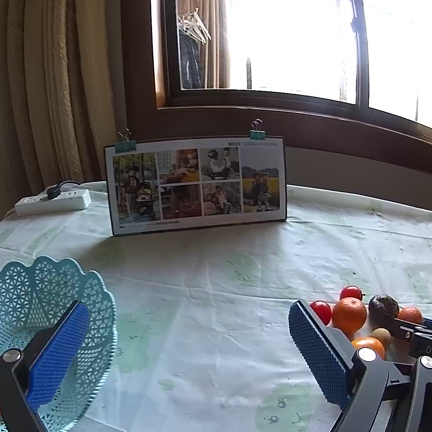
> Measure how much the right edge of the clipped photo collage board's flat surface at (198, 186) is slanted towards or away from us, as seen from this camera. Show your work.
Normal (right, down, forward): (0.20, 0.16, -0.97)
Result: away by 8 degrees
